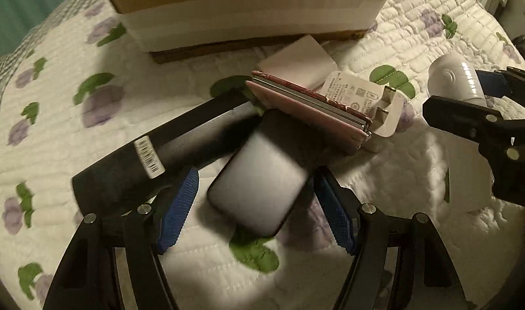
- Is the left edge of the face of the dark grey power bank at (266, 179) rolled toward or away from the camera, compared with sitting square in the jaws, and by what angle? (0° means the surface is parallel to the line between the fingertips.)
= toward by 2°
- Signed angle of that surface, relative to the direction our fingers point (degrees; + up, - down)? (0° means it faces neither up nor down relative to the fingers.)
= 39
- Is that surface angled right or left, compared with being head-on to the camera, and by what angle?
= right by 6°
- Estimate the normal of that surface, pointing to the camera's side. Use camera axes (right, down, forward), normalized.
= (0.08, -0.22, -0.97)
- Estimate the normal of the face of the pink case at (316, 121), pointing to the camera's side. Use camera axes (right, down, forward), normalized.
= (-0.50, 0.87, -0.03)
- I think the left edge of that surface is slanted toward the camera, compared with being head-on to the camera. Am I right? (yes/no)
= no
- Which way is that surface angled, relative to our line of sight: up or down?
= down
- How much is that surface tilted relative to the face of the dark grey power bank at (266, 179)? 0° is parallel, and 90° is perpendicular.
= 78°
